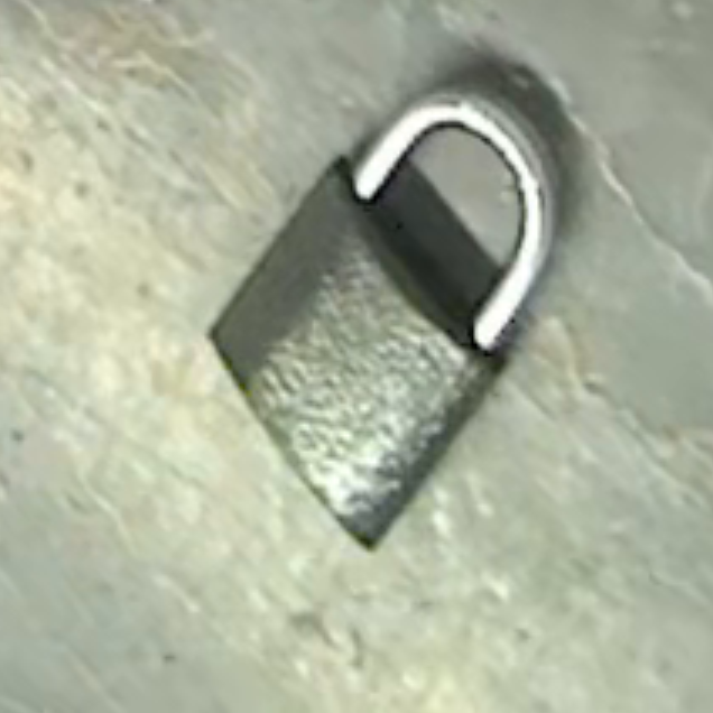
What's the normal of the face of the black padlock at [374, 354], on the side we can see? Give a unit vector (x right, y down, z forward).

x=-0.31, y=0.34, z=-0.89

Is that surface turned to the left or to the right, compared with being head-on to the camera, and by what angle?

left by 19 deg

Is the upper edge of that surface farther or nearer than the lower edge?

nearer

